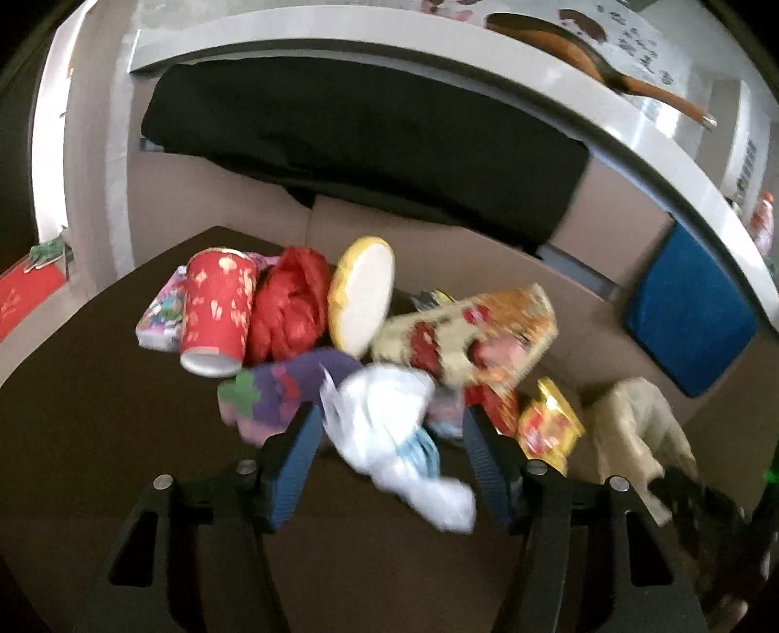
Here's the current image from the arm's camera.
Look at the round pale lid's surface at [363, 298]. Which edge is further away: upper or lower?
lower
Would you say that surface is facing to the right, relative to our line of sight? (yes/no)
yes
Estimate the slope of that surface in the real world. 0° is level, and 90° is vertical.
73°
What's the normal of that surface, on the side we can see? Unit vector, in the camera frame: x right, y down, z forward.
(0.91, 0.21, -0.35)
